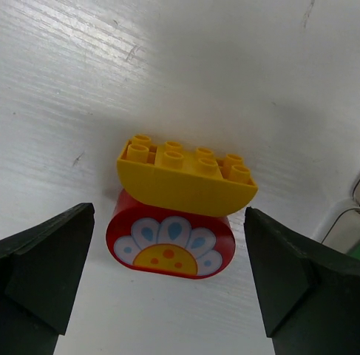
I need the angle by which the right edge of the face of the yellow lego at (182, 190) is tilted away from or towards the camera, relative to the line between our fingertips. 2° away.
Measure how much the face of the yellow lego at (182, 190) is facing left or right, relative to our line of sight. 2° right.
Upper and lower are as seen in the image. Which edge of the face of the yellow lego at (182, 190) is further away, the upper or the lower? Lower.
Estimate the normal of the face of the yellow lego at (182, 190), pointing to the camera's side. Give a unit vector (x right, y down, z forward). x=0.03, y=0.38, z=-0.92
